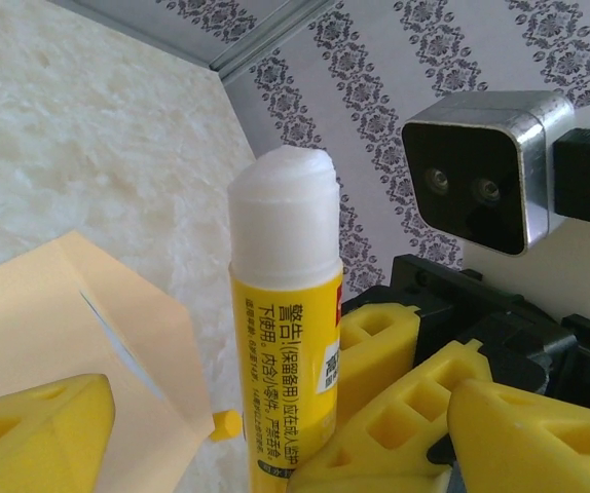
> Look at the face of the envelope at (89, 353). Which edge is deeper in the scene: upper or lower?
upper
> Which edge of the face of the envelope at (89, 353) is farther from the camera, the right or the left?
right
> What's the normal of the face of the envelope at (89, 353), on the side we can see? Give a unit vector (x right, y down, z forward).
x=0.83, y=-0.40, z=-0.40
